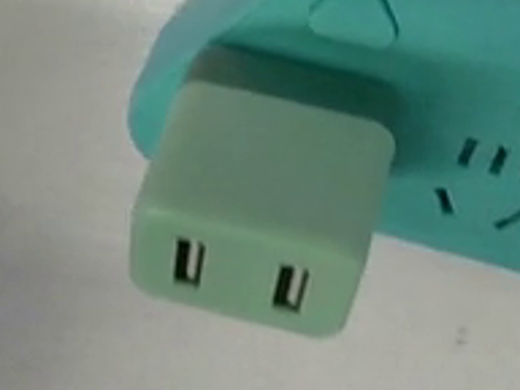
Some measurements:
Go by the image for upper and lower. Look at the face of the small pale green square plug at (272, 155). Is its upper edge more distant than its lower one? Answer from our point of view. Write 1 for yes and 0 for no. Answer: 1
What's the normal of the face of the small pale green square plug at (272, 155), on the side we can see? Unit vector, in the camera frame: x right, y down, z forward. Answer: x=0.13, y=-0.67, z=-0.73
